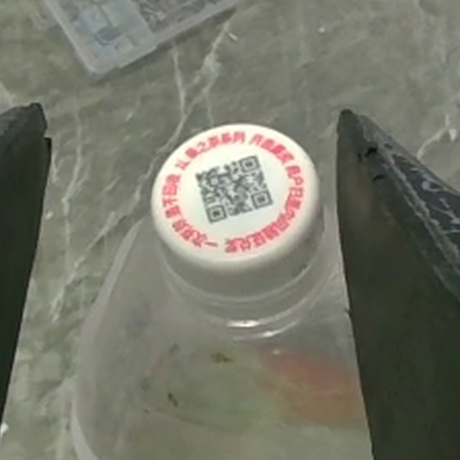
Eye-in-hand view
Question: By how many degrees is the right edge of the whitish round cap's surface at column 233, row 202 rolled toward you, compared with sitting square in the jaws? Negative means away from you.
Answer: 7

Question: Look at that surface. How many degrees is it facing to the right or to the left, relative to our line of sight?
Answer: Left by 7°.

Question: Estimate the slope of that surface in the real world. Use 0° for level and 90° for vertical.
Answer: 26°.

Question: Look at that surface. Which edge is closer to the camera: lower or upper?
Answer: Lower.

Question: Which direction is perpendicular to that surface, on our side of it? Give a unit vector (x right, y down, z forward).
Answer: [-0.12, -0.33, -0.94]

